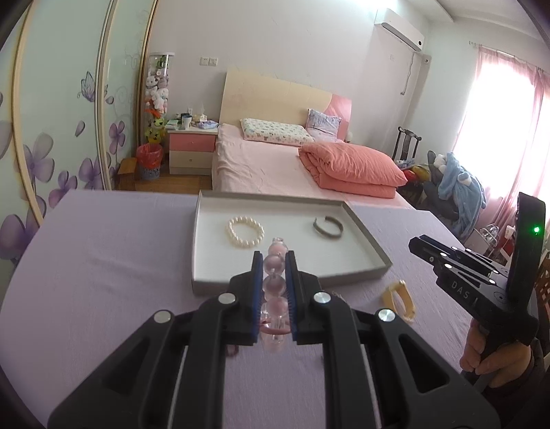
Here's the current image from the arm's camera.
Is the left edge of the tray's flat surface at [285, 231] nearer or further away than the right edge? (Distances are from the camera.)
nearer

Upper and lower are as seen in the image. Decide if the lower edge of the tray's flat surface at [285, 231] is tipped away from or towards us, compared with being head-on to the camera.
towards us

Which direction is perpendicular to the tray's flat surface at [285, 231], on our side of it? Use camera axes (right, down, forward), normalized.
[0.22, -0.79, -0.58]

